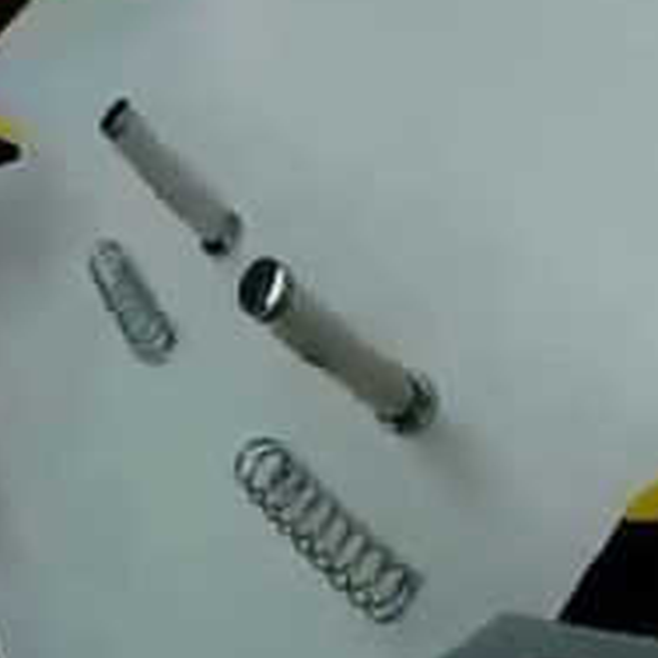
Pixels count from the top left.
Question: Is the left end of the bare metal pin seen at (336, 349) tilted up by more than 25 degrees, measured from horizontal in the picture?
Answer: yes

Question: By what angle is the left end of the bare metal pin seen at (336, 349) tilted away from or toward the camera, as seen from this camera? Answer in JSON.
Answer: {"direction": "toward", "degrees": 50}

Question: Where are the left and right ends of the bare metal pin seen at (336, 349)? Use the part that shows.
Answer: (246, 272) and (432, 420)

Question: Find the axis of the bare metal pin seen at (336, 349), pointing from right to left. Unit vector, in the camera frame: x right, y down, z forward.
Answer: [-0.54, -0.41, -0.73]

